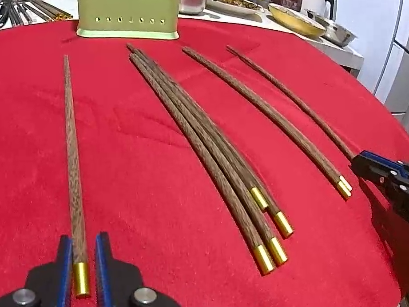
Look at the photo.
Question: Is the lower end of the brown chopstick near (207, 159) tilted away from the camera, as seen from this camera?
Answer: No.

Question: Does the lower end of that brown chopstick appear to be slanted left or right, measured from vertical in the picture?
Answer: Right.

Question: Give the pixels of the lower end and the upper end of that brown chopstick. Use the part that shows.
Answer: (268, 273) and (130, 55)

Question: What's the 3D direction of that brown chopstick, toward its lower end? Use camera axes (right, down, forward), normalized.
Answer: [0.45, 0.67, -0.58]

